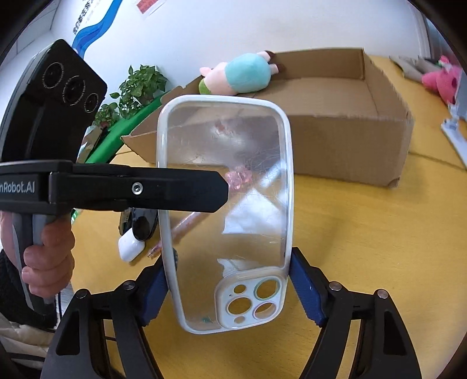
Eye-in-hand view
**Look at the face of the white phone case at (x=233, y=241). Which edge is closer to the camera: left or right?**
Left

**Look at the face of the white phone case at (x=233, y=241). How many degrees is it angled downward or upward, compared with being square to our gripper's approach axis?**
Up by 12°

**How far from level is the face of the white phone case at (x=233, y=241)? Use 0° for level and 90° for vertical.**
51°

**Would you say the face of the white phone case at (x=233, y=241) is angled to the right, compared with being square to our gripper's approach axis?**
Yes

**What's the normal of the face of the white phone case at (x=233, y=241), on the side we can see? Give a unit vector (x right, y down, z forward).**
x=0.23, y=-0.02, z=-0.97

